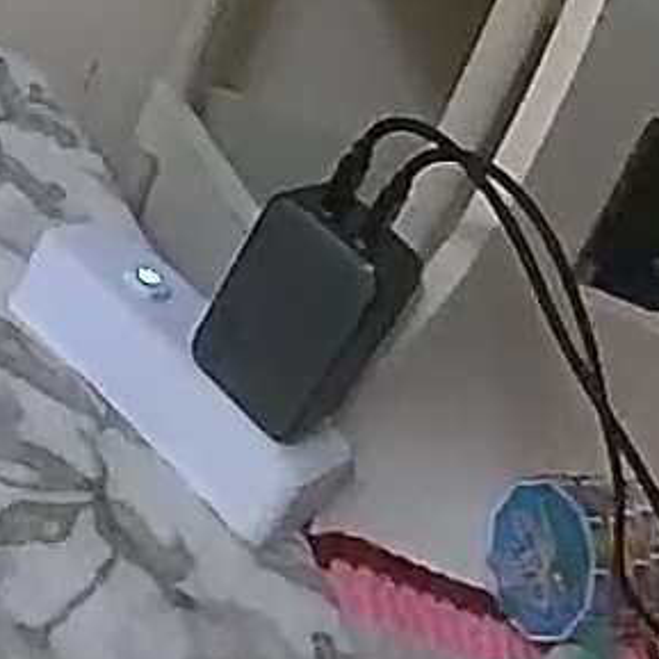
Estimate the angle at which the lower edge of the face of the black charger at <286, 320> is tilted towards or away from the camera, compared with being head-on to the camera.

12 deg away

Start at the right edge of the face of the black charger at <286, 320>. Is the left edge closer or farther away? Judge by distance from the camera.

farther away

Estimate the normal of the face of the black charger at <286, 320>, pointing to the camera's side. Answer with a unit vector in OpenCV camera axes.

(-0.43, 0.19, -0.88)

